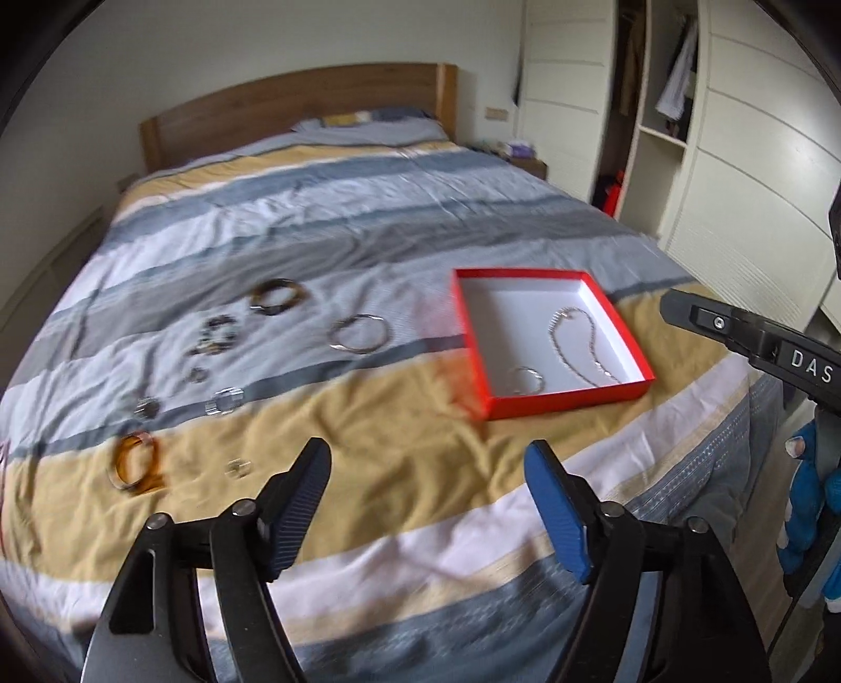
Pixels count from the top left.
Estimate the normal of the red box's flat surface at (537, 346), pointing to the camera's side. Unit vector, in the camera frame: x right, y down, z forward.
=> [0.02, -0.69, -0.72]
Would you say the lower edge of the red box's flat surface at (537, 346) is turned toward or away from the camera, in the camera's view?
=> Toward.
